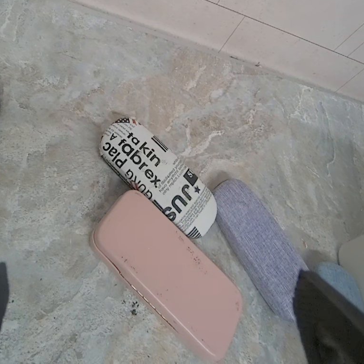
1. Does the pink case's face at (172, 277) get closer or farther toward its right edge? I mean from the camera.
farther
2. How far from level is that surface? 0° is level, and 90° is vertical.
3 deg
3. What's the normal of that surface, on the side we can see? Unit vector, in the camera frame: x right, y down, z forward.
[0.43, -0.32, -0.84]
